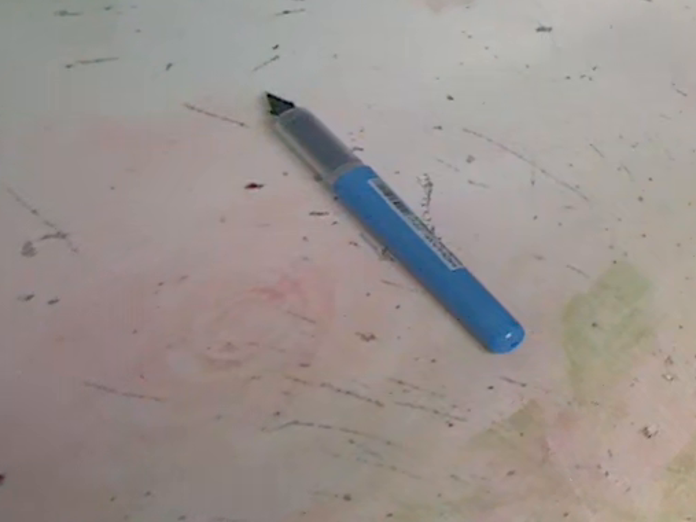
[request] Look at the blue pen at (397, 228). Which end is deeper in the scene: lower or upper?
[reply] The upper end
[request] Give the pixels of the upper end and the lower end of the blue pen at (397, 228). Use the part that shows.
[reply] (267, 95) and (514, 348)
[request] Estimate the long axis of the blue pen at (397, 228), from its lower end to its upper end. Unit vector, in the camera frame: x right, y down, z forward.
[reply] (-0.51, -0.68, 0.52)
